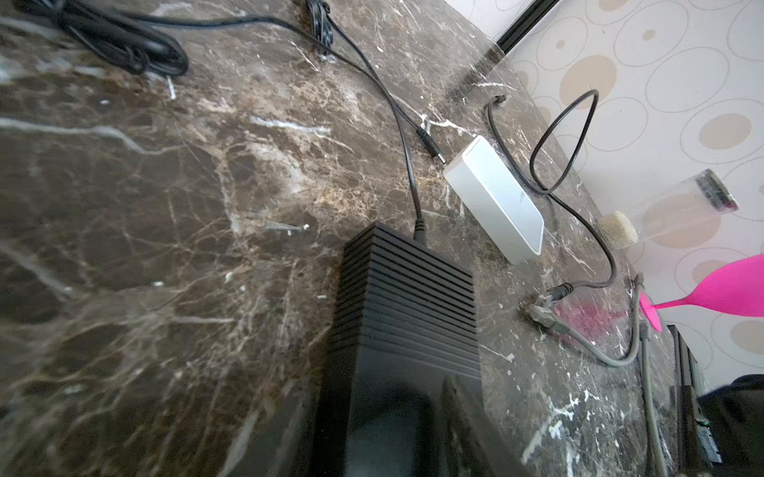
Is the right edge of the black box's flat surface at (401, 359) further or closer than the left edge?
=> further
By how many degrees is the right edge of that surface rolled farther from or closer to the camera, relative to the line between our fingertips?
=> farther from the camera by 34 degrees
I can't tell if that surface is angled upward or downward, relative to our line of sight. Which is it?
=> upward
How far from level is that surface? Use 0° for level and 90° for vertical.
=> 1 degree
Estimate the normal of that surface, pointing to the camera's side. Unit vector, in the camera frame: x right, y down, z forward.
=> x=0.58, y=-0.43, z=-0.70
